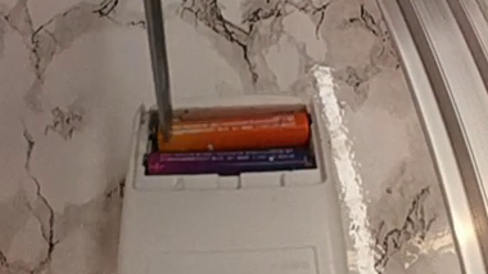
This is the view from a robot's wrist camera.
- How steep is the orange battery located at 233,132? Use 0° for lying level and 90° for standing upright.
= 0°.
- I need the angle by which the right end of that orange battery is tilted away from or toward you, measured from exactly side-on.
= Away by 1°.
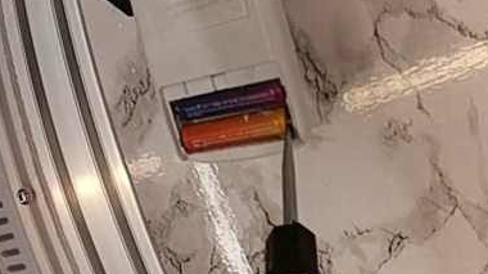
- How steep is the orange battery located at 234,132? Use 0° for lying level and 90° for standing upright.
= 12°.
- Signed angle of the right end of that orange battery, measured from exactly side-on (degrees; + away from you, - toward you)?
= -25
